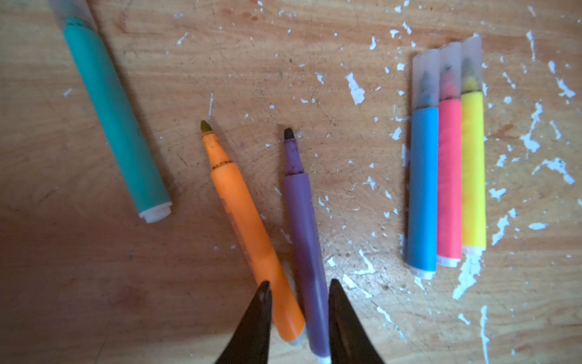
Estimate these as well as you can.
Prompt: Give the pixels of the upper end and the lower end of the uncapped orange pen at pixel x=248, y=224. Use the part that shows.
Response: x=201, y=121 and x=299, y=337

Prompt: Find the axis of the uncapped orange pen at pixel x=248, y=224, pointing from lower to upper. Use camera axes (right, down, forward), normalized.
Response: [-0.44, -0.90, -0.02]

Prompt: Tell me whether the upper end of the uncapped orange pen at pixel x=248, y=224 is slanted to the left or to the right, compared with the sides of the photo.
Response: To the left

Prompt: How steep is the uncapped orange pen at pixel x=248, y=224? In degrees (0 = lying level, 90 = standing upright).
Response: 1 degree

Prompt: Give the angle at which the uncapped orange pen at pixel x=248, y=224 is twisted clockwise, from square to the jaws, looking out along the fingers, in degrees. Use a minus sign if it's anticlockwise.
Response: -28

